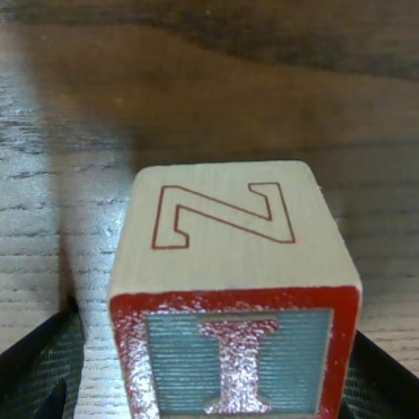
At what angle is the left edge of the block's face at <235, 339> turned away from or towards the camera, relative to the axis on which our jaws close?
0°
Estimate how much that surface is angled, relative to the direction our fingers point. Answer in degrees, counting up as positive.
-3
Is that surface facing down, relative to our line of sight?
yes
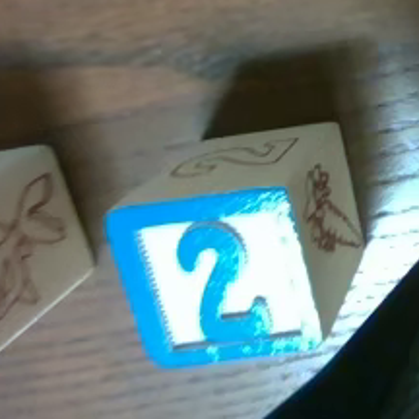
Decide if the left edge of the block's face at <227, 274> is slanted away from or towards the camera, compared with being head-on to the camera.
away
